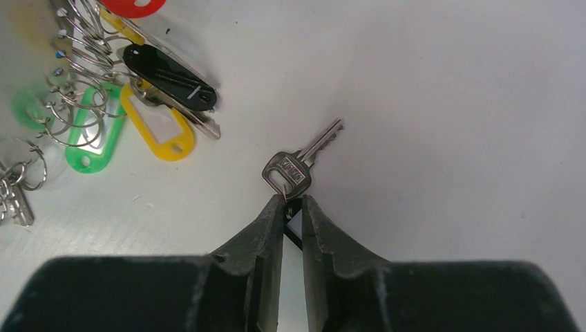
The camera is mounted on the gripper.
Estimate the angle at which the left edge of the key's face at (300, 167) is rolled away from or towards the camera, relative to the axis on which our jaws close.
1° towards

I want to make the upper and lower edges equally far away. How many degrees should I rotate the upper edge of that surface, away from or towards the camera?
turn it 7° towards the camera

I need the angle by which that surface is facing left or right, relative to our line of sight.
3° right

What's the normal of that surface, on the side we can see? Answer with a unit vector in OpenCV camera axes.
[0.02, -0.12, -0.99]

